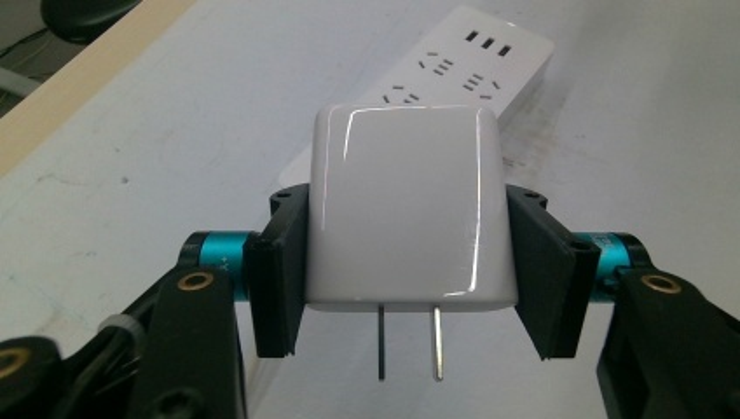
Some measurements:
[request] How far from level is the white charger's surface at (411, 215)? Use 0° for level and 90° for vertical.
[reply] 10°
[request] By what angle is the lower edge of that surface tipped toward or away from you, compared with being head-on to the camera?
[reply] Toward me by 17°
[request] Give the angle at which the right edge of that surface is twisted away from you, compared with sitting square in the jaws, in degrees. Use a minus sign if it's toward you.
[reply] -4
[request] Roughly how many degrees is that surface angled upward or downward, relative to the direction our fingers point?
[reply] Upward by 36°
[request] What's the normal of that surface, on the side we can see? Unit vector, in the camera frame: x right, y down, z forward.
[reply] x=-0.07, y=-0.31, z=-0.95
